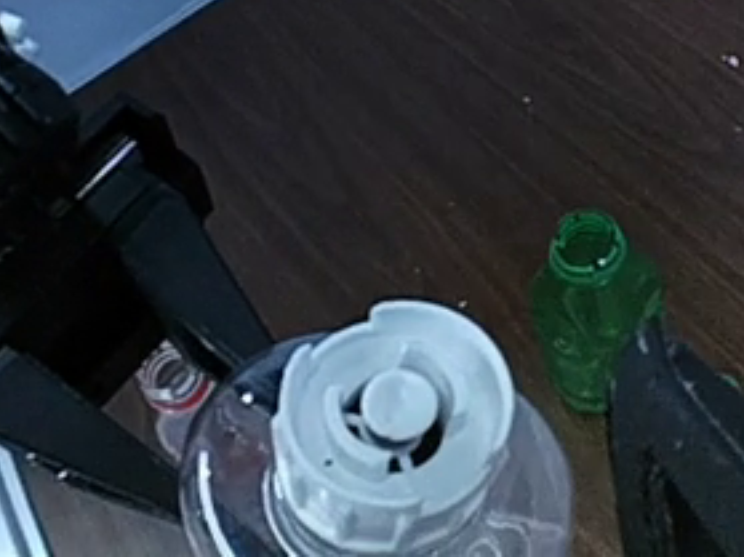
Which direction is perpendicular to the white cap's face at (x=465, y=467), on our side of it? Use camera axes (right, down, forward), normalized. (0.11, -0.20, -0.97)
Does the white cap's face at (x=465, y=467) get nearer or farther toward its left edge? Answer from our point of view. Nearer
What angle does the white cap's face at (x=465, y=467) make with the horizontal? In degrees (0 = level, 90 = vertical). 27°
